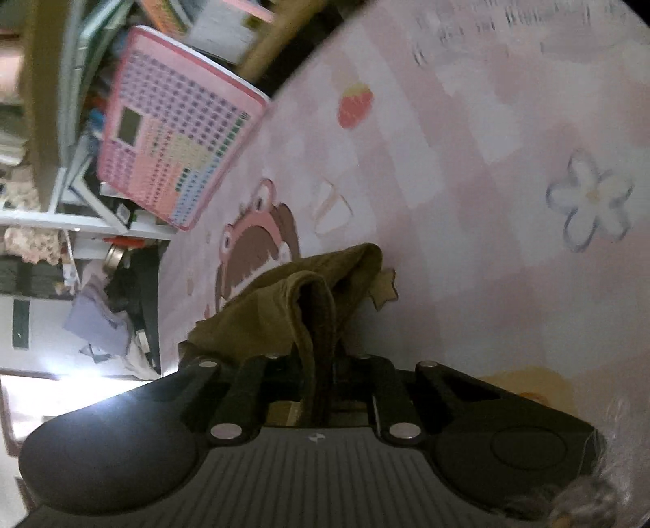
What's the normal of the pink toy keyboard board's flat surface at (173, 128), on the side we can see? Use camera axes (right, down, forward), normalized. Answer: x=-0.16, y=0.78, z=-0.61
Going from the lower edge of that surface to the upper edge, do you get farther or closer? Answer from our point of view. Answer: Closer.
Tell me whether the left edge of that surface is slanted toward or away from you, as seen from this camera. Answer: Away.
